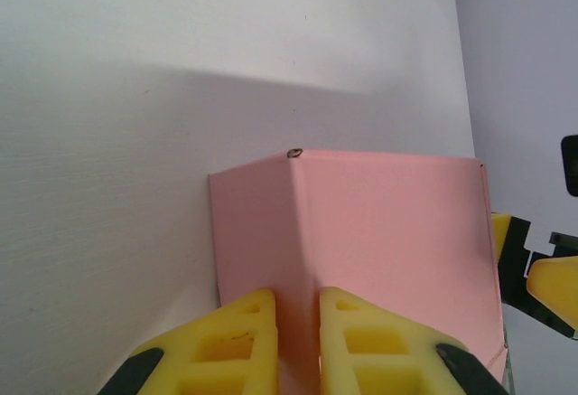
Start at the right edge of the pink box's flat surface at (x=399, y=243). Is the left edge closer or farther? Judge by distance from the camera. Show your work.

Normal (right, down, forward): x=0.72, y=-0.06, z=-0.69
Result: closer

